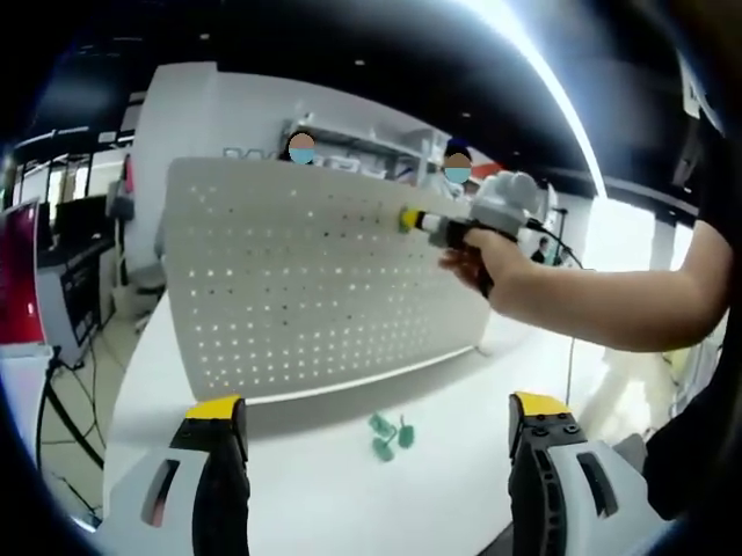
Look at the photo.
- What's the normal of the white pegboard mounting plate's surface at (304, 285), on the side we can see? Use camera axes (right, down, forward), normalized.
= x=0.50, y=0.32, z=-0.81
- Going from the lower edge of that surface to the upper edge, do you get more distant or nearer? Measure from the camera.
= nearer
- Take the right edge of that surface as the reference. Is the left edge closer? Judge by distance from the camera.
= yep
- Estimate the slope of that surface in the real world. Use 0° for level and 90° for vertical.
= 90°
